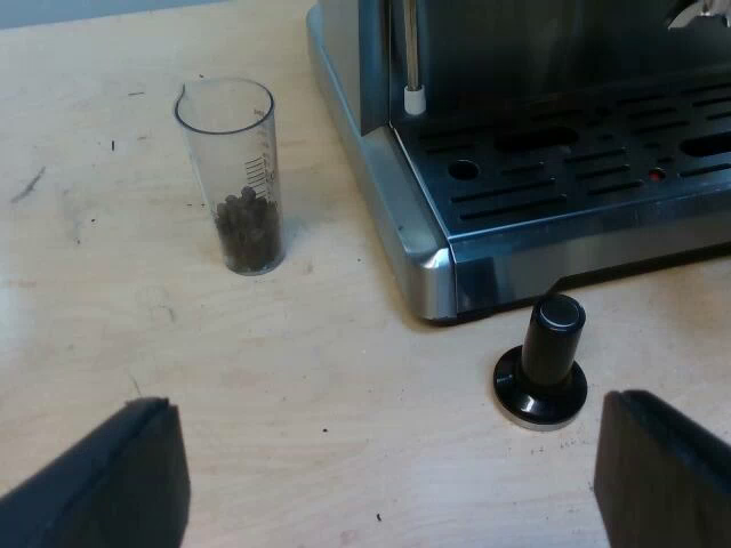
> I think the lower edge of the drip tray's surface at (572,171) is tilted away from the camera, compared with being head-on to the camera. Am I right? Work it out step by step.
Normal (right, down, forward): [-0.01, -0.68, -0.74]
Result: Nope
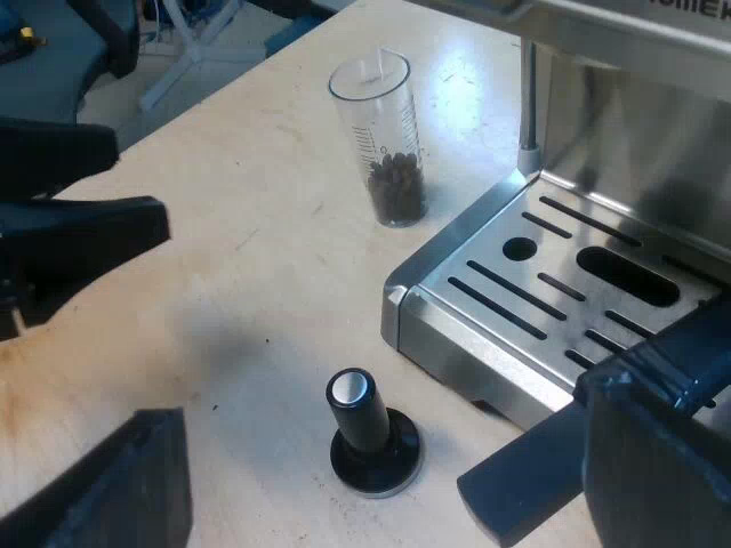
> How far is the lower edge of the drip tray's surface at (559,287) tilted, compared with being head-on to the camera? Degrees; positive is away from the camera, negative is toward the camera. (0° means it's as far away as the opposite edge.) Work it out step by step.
Normal (right, down, forward): [-0.20, -0.65, -0.73]
Result: -40
